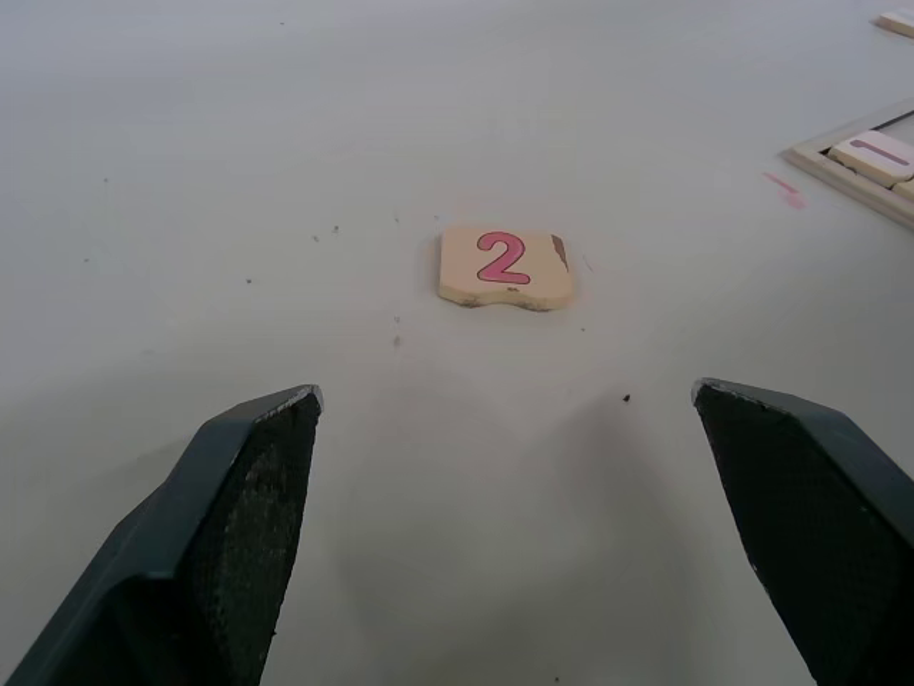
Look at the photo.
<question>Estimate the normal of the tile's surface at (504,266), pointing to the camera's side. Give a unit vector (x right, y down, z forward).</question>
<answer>(0.10, -0.68, -0.73)</answer>
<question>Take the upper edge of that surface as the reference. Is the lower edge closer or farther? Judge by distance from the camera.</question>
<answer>Closer.</answer>
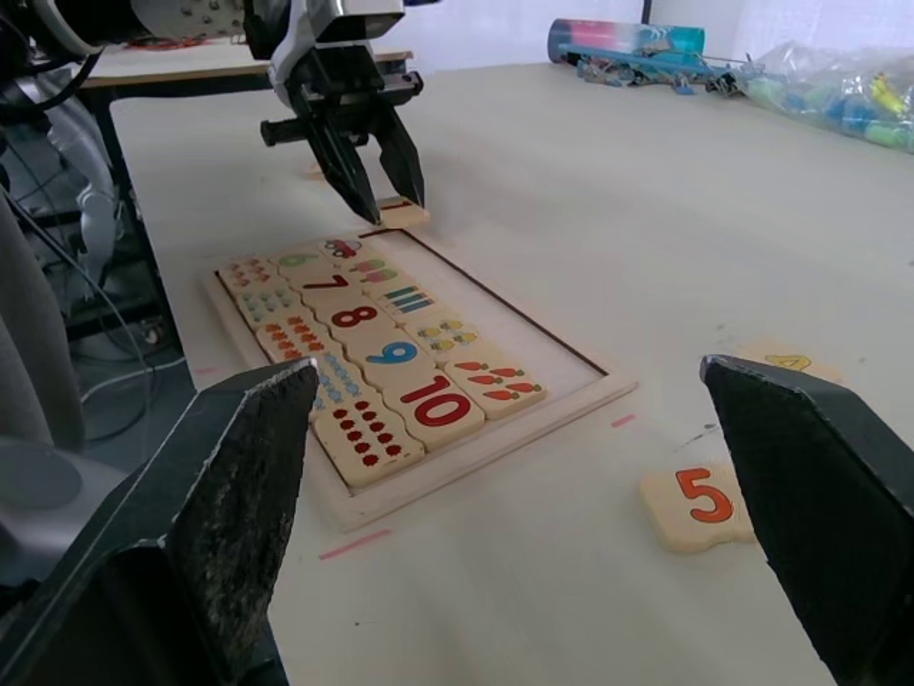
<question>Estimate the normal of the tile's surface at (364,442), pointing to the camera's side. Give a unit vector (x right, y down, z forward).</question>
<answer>(-0.04, -0.81, -0.58)</answer>
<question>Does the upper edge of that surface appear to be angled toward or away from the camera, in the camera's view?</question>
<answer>Away.</answer>
